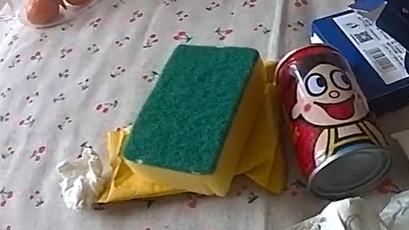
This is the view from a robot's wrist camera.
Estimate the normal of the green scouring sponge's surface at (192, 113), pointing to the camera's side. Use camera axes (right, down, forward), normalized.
[-0.30, -0.58, -0.76]
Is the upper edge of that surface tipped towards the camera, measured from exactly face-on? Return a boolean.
False
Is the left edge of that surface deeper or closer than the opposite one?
Deeper
